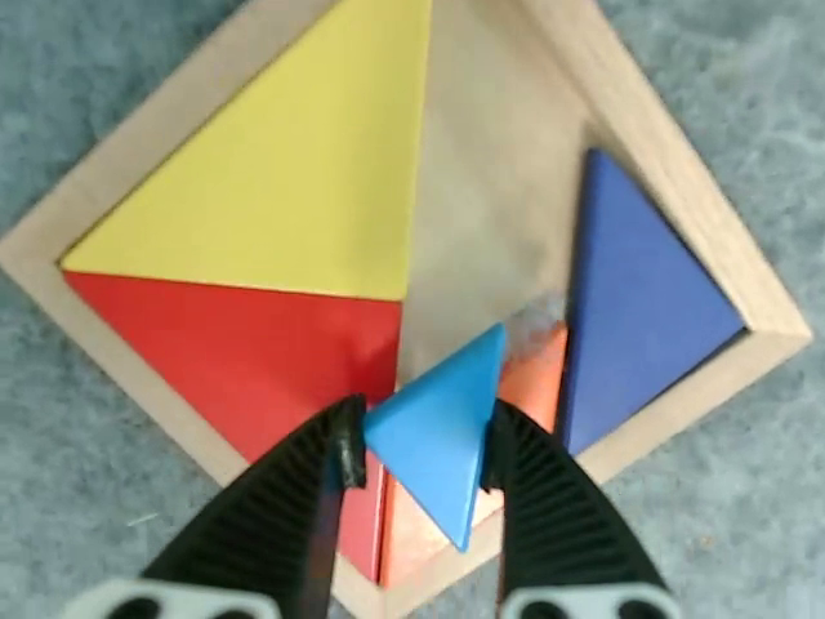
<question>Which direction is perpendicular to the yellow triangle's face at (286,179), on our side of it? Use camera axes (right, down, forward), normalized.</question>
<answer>(-0.03, 0.24, -0.97)</answer>
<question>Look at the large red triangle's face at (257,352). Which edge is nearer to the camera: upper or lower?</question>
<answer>The upper edge.</answer>
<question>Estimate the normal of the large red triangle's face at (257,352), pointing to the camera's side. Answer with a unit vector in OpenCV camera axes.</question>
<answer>(-0.02, 0.27, -0.96)</answer>
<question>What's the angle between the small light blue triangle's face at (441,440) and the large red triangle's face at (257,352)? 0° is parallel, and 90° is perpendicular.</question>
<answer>13°.</answer>
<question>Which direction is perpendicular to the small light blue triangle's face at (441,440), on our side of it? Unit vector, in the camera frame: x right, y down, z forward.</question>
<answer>(-0.04, 0.05, -1.00)</answer>
